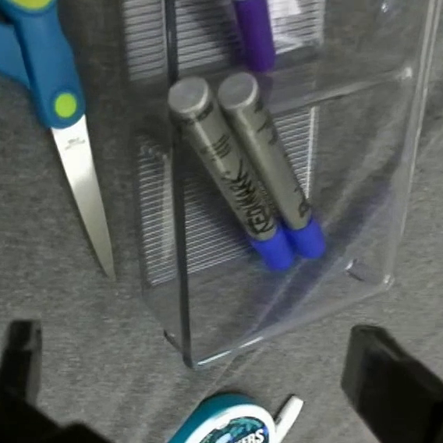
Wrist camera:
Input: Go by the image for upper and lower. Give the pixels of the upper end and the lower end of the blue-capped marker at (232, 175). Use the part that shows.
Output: (178, 81) and (286, 268)
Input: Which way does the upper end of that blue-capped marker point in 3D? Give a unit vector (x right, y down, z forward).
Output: (-0.28, -0.40, -0.87)
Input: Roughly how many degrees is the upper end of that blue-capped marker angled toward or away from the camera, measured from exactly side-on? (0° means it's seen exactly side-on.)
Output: 61° toward the camera
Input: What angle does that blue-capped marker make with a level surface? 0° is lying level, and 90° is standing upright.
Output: 20°
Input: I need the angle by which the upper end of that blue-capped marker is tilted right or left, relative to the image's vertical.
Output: 30° left
